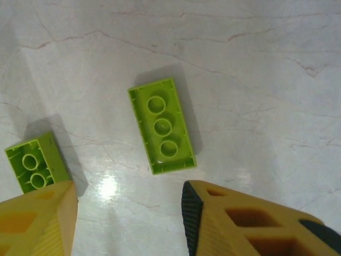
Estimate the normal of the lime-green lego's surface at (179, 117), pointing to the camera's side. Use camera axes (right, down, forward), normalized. (-0.07, 0.29, -0.96)
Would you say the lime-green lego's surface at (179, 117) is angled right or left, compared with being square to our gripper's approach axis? Left
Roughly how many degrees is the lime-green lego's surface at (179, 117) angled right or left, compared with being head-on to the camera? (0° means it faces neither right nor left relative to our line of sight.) 2 degrees left
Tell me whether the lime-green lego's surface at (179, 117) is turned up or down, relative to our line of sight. Down
